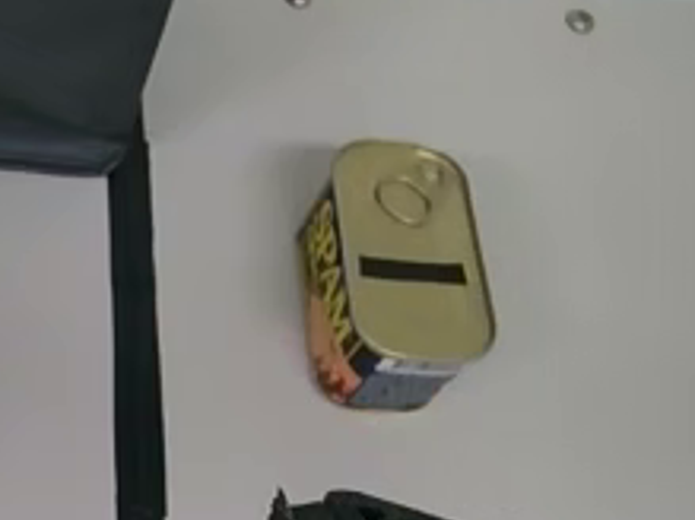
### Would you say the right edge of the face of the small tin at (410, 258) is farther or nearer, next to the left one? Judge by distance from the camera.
Farther

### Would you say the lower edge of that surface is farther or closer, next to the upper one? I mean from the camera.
Closer

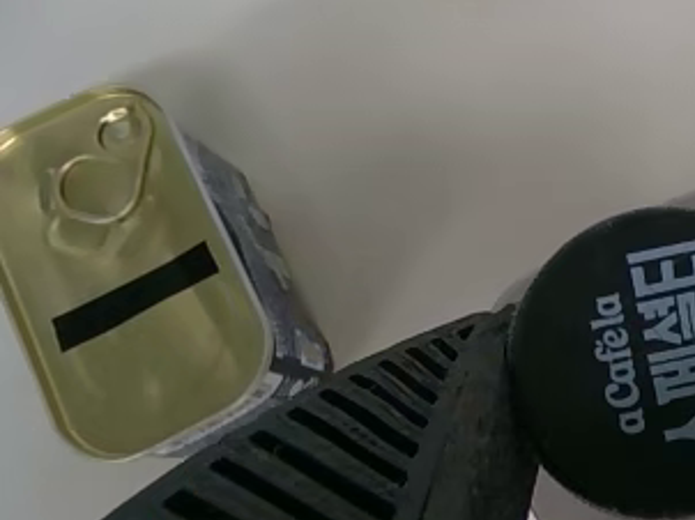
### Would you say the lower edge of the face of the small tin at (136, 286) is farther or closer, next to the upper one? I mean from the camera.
Closer

